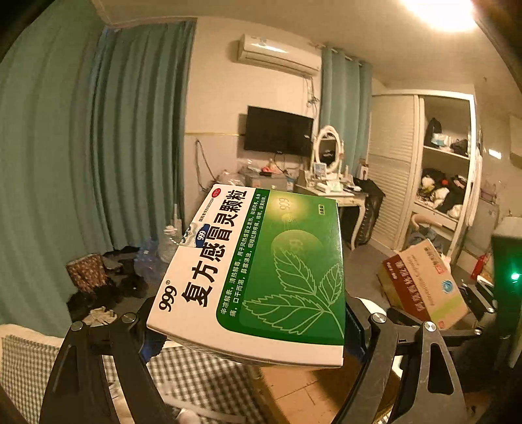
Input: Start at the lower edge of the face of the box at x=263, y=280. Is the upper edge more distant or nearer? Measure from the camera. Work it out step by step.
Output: Normal (right, down, forward): [0.03, -0.69, -0.72]
Result: More distant.
